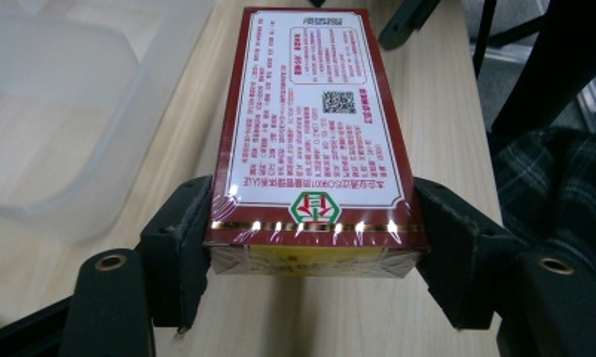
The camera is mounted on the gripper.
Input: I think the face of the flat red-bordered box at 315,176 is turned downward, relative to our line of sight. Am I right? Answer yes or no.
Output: no
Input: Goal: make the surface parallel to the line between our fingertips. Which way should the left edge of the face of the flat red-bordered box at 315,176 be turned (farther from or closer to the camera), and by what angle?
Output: 0 deg
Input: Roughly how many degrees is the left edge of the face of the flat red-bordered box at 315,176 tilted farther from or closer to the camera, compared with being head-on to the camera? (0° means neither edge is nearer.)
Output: 6 deg closer
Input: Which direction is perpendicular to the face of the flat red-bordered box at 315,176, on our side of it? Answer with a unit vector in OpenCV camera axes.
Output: [0.04, -0.51, -0.86]
